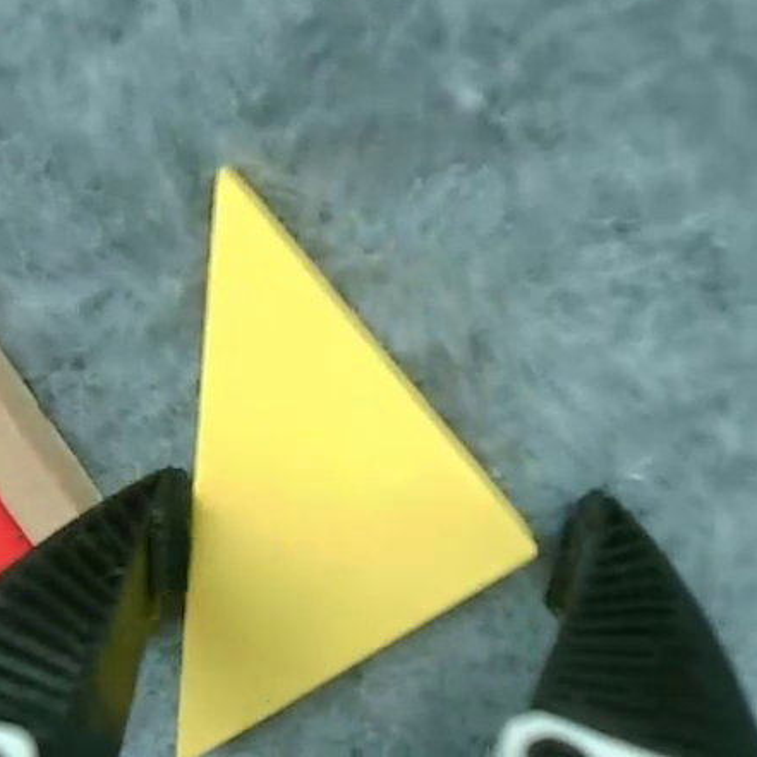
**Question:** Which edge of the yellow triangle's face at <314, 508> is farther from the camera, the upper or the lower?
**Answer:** The lower edge.

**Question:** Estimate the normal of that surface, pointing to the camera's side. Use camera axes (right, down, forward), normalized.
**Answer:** x=-0.05, y=0.29, z=-0.95

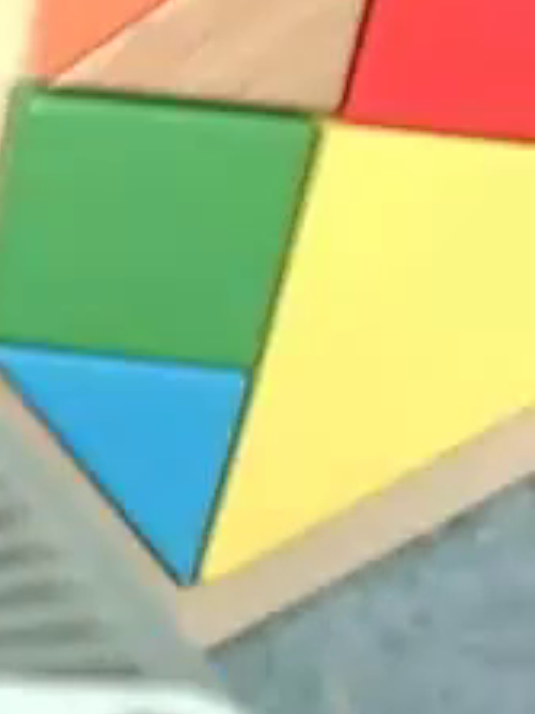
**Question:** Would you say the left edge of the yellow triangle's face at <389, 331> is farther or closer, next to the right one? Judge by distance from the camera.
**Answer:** Closer.

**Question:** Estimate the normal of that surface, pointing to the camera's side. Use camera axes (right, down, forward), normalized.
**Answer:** x=0.32, y=0.48, z=-0.82

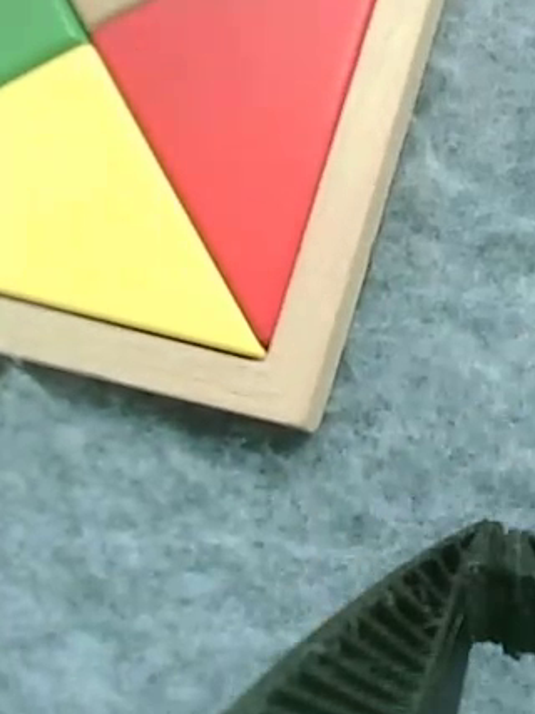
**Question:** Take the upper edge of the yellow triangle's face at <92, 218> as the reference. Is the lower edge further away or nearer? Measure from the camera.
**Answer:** Nearer.

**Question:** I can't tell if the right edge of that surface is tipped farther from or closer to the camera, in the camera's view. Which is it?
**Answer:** Closer to the camera.

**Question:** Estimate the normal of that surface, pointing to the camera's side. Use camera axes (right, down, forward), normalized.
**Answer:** x=-0.33, y=-0.19, z=-0.93

